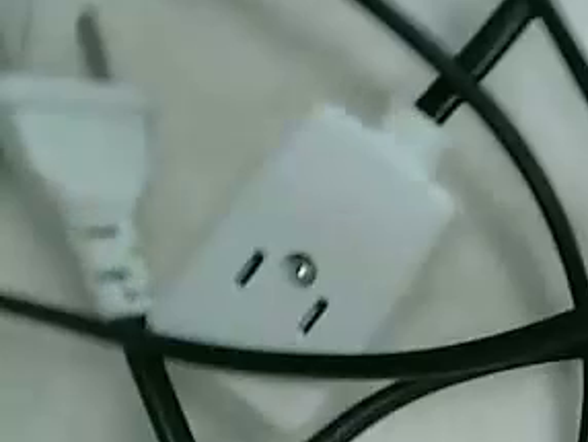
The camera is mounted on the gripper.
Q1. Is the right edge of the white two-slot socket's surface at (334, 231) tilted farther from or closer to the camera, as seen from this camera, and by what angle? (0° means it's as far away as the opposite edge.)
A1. 15 degrees closer to the camera

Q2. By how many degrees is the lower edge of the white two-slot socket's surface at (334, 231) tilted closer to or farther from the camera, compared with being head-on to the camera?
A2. 6 degrees closer to the camera

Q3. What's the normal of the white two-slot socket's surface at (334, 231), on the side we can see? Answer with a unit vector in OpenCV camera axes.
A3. (-0.29, -0.11, -0.95)

